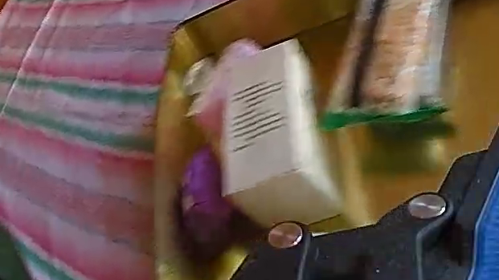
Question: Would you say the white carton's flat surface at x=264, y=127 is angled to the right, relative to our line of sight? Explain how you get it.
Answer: Normal (right, down, forward): x=-0.53, y=-0.51, z=-0.67
Result: Nope.

